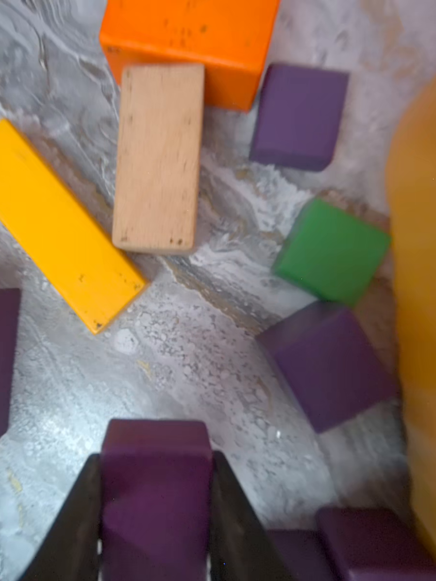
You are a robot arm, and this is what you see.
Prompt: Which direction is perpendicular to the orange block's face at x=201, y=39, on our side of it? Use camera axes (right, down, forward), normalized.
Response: x=0.06, y=0.04, z=-1.00

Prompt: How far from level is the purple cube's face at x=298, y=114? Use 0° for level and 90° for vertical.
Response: 2°

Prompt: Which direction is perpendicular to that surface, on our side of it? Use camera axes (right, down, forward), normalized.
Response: x=0.06, y=0.06, z=-1.00

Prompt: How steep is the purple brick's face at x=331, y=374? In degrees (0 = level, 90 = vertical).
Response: 1°

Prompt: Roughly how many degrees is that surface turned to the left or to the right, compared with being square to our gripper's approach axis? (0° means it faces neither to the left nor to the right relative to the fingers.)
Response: Left by 8°

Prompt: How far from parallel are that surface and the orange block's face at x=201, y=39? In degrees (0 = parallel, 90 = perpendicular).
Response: 2°

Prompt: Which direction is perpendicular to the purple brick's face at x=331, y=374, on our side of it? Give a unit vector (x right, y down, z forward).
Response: x=0.07, y=0.01, z=-1.00

